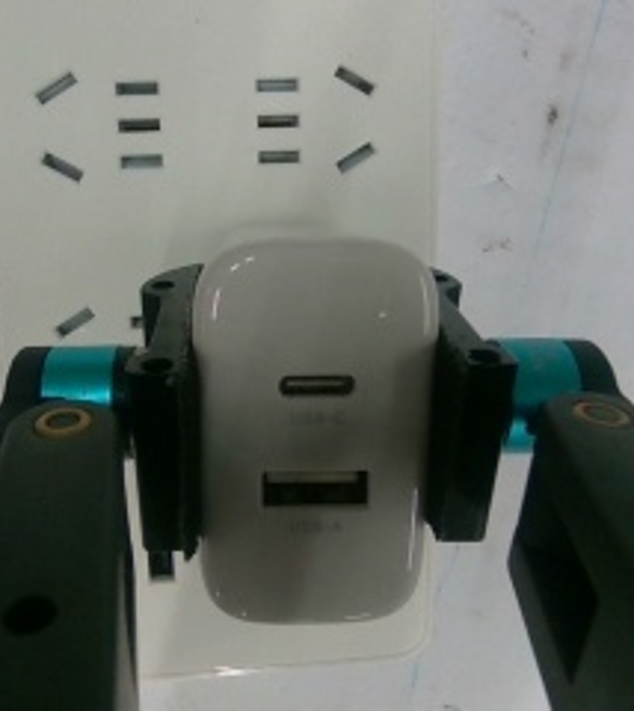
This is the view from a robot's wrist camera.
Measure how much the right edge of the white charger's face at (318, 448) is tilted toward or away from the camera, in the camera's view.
away by 7 degrees
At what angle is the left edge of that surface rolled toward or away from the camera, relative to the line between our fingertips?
0 degrees
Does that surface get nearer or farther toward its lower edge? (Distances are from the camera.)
farther
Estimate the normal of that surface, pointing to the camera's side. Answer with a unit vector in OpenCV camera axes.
[0.12, 0.20, -0.97]
